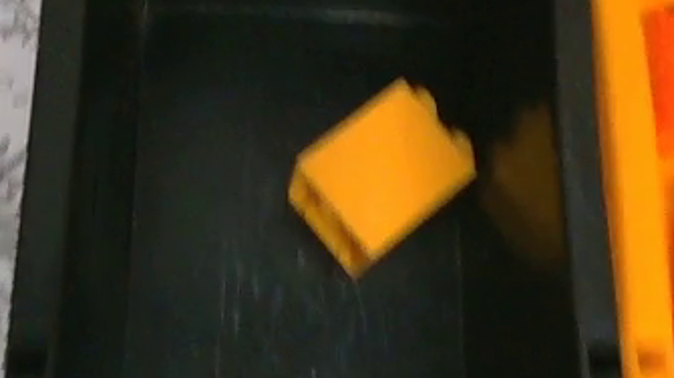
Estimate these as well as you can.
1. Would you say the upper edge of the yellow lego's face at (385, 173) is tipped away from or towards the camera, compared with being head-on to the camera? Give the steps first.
Normal (right, down, forward): [0.13, -0.24, -0.96]
Result: away from the camera
